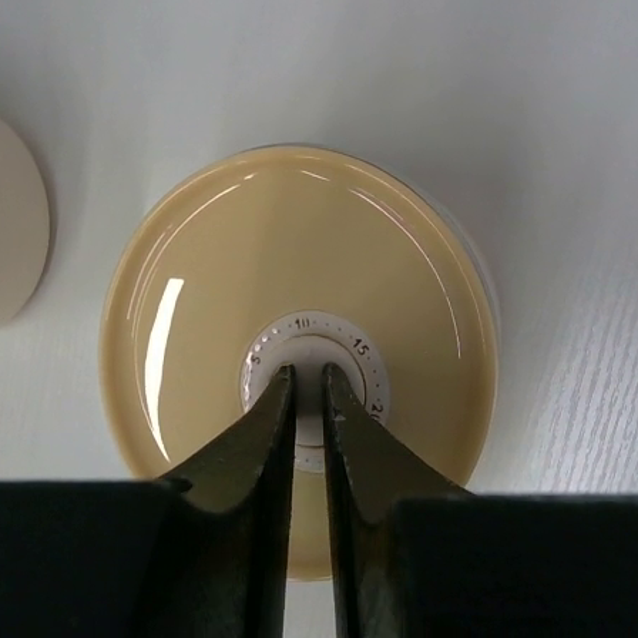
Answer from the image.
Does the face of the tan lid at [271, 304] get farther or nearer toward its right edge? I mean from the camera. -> nearer
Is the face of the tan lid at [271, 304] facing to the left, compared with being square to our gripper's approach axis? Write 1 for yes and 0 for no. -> 1
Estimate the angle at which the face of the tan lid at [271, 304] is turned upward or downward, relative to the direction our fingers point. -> upward by 43°
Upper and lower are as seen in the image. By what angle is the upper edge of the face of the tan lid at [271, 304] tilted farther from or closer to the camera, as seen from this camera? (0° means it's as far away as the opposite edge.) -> closer to the camera by 7°
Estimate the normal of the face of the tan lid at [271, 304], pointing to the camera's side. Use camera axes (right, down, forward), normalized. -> x=-0.24, y=0.15, z=-0.96
